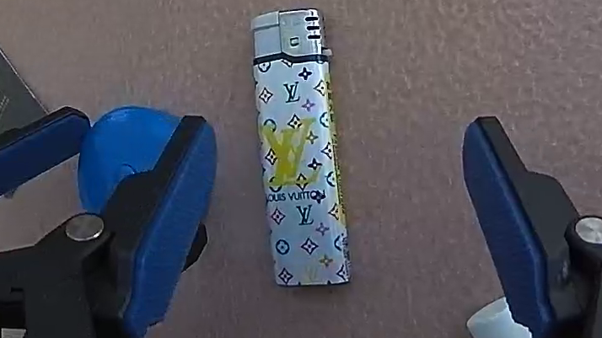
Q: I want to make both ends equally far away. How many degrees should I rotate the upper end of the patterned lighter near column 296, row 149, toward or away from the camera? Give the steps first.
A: Ends: upper column 284, row 9; lower column 311, row 288
Axis, lower to upper (right, down, forward): x=-0.09, y=-1.00, z=0.01
Result: turn it 3 degrees toward the camera
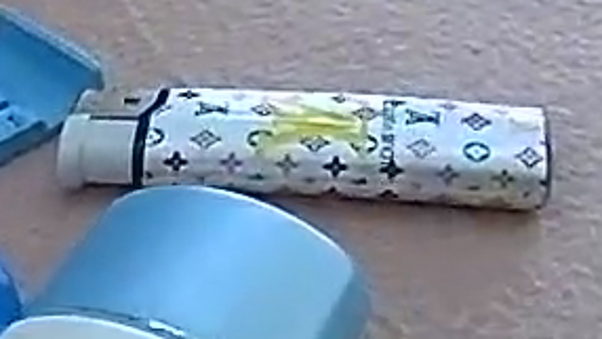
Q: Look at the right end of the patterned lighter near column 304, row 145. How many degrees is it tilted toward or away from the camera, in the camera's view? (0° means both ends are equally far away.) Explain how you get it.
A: Ends: right column 552, row 165; left column 55, row 141
Axis, left to right (right, down, forward): x=1.00, y=0.05, z=-0.07
Result: 4 degrees toward
